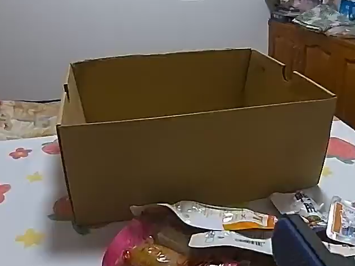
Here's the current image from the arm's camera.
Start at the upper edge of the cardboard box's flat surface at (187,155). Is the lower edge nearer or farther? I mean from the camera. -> Farther
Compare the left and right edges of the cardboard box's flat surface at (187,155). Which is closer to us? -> Left
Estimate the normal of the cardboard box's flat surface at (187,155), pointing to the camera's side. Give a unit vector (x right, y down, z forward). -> [0.24, 0.47, -0.85]
